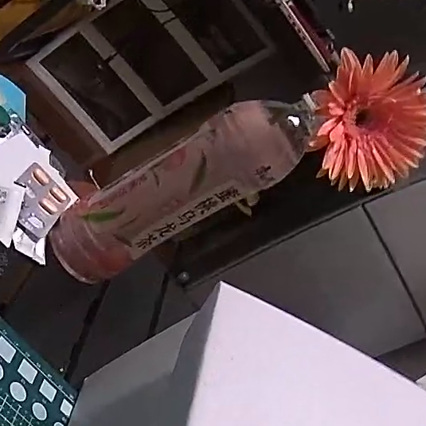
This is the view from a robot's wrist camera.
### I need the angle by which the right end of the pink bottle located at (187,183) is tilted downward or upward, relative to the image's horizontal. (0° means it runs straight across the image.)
Up by 30 degrees

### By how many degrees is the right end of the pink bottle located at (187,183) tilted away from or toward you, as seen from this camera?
Toward by 15 degrees

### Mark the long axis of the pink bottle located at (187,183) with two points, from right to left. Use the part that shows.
(318,115) and (62,265)

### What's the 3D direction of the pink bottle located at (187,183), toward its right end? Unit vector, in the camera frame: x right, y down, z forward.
(0.84, -0.50, -0.23)

